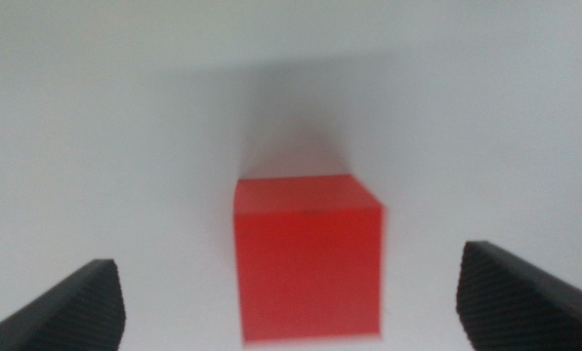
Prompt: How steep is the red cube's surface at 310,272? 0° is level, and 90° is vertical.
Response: 1 degree

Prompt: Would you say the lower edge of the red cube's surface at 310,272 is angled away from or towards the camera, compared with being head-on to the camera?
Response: away

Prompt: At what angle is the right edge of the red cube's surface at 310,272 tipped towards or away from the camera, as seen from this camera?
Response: away by 8 degrees

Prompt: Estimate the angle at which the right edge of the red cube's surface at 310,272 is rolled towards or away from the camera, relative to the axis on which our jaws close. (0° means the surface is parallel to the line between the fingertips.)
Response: away by 2 degrees

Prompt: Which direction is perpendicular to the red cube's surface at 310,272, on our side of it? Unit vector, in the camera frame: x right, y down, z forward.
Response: [0.08, 0.22, -0.97]

